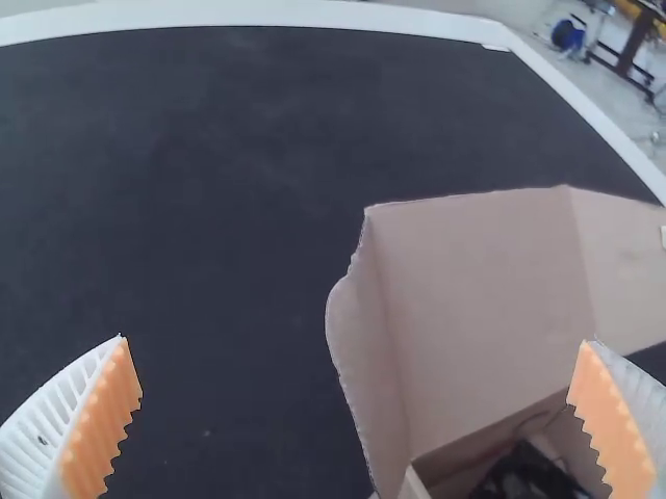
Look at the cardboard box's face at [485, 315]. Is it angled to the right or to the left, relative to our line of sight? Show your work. Normal (right, down, forward): [0.42, -0.08, -0.90]
Result: right
